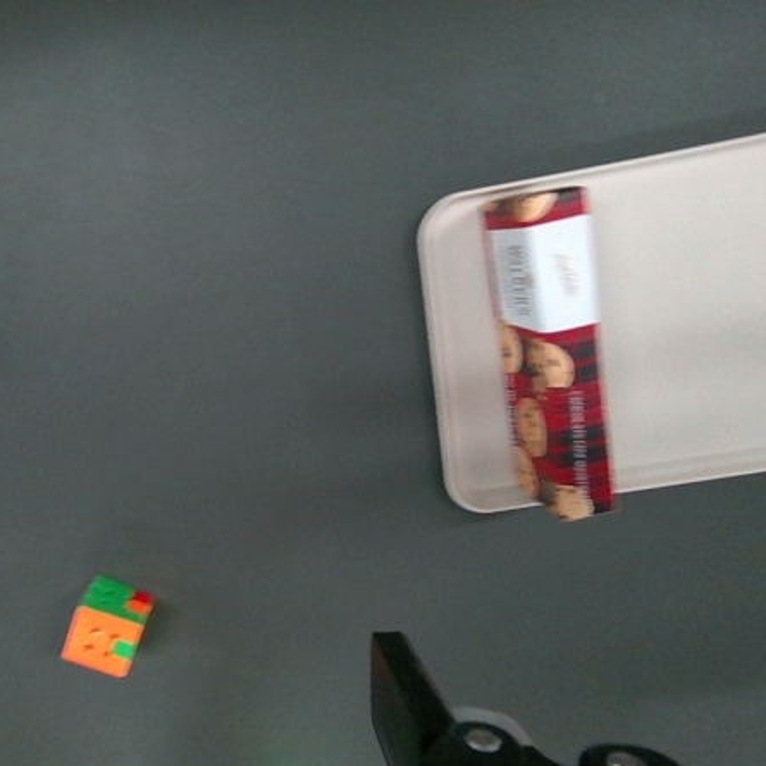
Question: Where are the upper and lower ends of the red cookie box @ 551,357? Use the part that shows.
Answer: 534,192 and 566,519

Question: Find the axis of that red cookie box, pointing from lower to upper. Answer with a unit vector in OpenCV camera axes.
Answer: x=-0.18, y=-0.93, z=-0.32

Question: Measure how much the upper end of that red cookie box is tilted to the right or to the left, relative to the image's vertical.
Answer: to the left by 6 degrees

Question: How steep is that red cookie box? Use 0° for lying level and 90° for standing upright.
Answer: 5 degrees

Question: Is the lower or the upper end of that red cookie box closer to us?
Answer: the upper end

